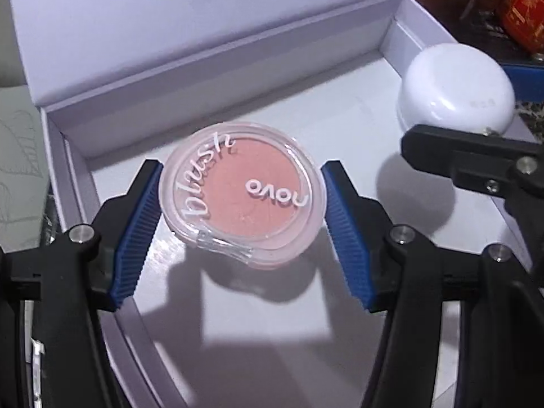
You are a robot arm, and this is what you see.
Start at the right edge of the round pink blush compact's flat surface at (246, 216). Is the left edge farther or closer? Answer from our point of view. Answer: closer
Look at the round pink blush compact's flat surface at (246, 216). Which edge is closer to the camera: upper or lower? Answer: lower
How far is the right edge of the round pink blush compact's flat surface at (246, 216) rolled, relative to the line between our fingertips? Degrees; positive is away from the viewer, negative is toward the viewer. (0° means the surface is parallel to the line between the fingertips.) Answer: 10
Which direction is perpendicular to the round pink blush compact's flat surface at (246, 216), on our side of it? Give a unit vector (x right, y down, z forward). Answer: (0.25, -0.33, -0.91)
